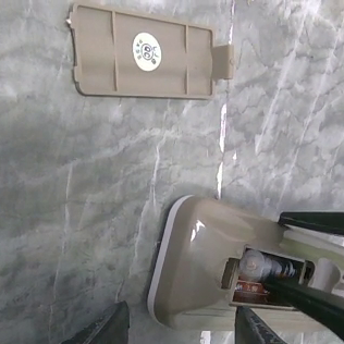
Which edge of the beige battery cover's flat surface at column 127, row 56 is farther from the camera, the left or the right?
the right edge

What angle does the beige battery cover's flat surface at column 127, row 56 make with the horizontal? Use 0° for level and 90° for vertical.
1°

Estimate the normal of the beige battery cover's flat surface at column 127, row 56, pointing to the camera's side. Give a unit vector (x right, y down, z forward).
(0.64, 0.07, -0.76)

